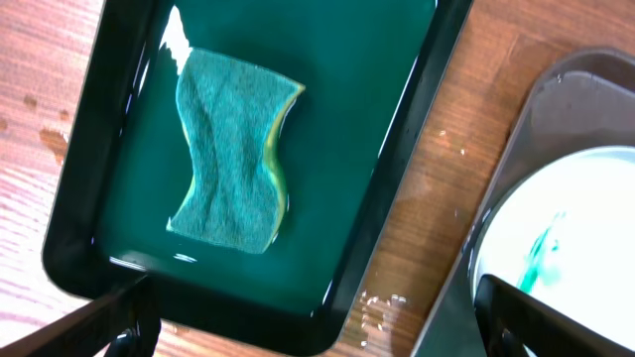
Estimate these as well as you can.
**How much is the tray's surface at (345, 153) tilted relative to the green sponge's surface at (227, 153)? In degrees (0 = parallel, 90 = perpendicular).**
2 degrees.

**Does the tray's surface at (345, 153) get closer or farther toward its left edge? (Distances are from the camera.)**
Closer.

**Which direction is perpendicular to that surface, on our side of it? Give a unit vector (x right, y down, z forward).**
[0.07, 0.15, -0.99]

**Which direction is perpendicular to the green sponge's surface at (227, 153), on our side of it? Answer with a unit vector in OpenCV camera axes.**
[0.05, 0.16, -0.99]

